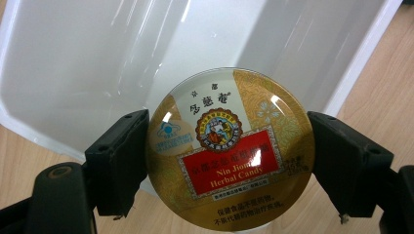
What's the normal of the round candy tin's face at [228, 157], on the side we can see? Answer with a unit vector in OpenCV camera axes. [-0.01, 0.13, -0.99]
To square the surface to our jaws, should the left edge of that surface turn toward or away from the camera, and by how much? 0 degrees
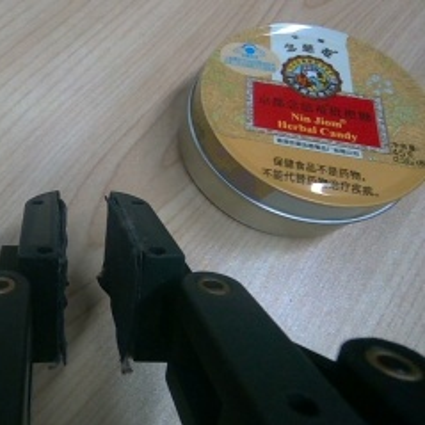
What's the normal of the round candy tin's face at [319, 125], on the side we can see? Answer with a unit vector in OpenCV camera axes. [0.35, -0.41, -0.84]
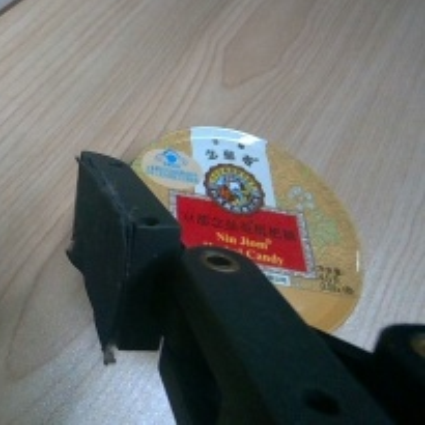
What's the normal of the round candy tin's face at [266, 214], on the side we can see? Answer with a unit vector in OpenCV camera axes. [0.44, -0.44, -0.79]
